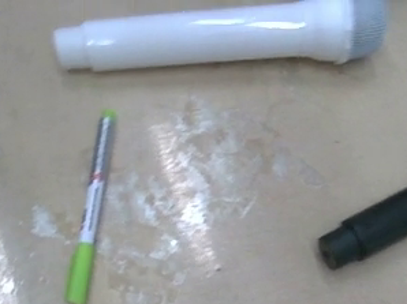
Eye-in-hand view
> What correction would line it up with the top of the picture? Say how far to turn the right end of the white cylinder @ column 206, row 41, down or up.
Turn it 3° down
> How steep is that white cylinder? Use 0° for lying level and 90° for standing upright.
3°
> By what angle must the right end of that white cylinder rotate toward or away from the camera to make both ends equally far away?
Turn it 3° toward the camera
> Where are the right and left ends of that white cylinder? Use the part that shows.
column 352, row 33 and column 55, row 50
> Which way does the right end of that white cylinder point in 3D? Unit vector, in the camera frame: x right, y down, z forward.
[1.00, -0.09, 0.02]
